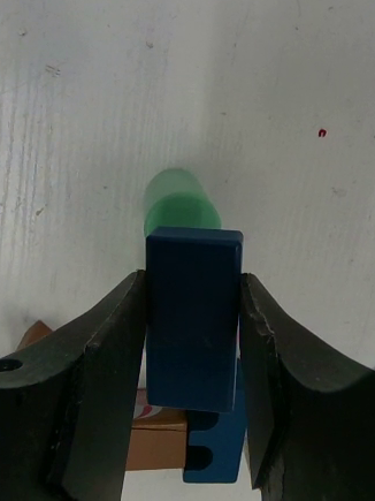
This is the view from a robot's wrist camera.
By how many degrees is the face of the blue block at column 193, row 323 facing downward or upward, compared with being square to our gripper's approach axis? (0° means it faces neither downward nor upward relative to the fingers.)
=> 35° up.
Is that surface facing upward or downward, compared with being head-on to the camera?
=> Down.
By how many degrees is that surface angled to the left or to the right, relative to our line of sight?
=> 8° left.
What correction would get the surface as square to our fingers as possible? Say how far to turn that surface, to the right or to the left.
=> Turn it 6° right.
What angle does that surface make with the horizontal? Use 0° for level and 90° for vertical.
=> 12°.
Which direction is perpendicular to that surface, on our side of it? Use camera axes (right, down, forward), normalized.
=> (-0.14, 0.31, -0.94)
